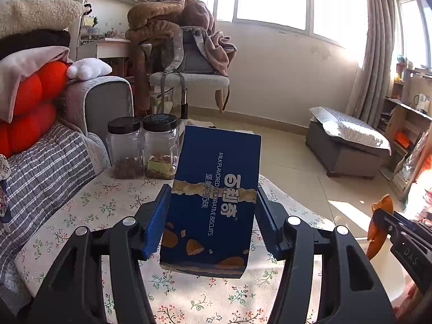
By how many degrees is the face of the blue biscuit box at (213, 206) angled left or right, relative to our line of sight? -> 2 deg right
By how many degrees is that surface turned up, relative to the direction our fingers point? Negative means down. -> 41
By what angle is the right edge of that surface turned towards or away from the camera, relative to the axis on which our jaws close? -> 1 deg away
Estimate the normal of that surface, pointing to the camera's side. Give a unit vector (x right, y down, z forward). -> [0.05, -0.34, -0.94]
